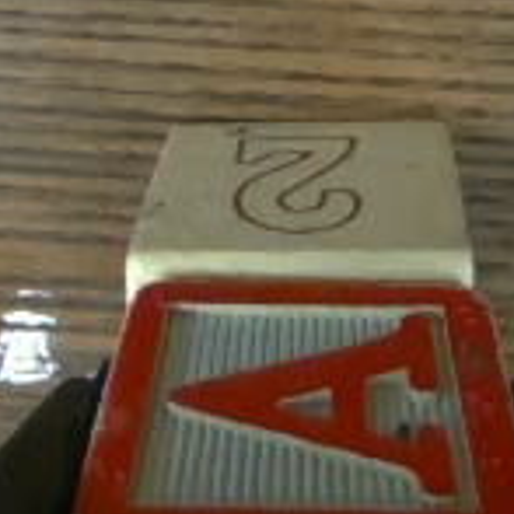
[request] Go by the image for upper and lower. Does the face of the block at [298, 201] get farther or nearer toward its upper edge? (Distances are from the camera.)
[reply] Farther.
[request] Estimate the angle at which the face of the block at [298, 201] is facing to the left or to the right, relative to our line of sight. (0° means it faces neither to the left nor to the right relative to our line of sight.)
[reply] Left by 2 deg.
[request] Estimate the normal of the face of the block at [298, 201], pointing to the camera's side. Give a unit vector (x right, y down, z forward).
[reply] (-0.04, -0.86, -0.51)
